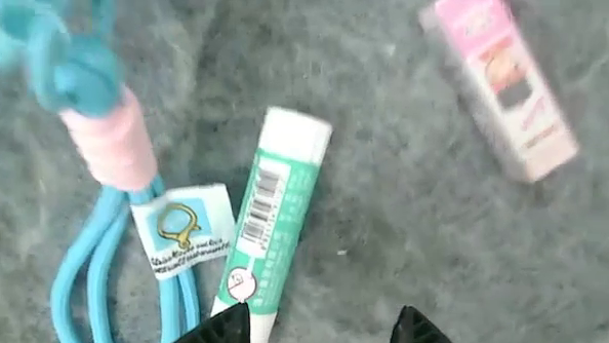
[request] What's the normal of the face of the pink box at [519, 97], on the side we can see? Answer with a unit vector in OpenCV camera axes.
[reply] (0.08, 0.09, -0.99)
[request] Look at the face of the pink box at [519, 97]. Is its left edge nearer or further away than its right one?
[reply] Nearer
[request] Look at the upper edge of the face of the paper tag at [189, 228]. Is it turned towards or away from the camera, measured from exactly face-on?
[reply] Towards
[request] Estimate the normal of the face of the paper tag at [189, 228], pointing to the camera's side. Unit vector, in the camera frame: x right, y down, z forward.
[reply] (0.35, 0.38, -0.85)
